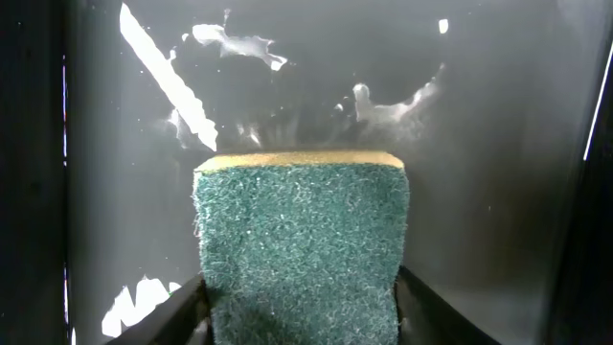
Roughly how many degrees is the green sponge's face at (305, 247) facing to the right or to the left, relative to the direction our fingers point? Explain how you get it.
Normal (right, down, forward): x=-0.01, y=0.17, z=-0.98
Fingers: x=0.00, y=-0.44, z=0.90
Result: 1 degree to the left
